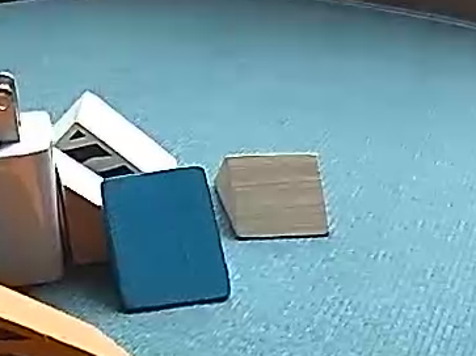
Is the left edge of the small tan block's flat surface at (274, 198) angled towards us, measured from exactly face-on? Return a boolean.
true
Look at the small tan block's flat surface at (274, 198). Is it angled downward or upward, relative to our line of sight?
upward
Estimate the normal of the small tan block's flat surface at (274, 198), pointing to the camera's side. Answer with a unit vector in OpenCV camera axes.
(0.12, -0.32, -0.94)
